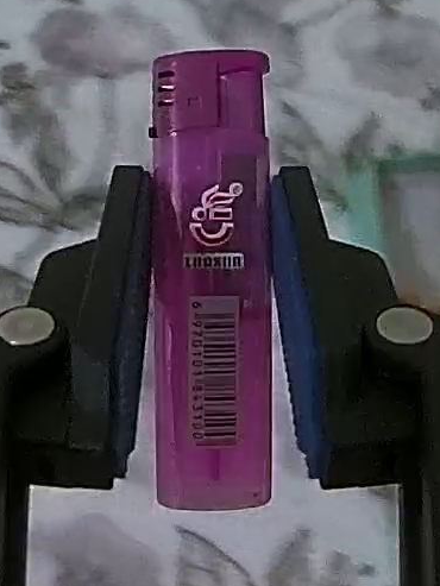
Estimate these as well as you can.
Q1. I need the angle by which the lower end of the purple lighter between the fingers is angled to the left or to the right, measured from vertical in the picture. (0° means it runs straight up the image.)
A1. To the right by 2 degrees.

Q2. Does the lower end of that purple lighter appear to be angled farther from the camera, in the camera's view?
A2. Yes.

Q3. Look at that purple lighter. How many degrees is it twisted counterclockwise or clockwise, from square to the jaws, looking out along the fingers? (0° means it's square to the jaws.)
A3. Counterclockwise by 2 degrees.

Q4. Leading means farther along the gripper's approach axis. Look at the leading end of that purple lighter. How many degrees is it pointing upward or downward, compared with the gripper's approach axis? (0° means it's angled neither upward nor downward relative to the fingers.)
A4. Upward by 64 degrees.

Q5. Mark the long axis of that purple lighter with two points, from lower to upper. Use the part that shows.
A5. (x=219, y=512) and (x=205, y=51)

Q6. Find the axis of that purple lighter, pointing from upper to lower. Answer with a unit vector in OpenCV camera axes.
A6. (0.03, 0.98, 0.20)

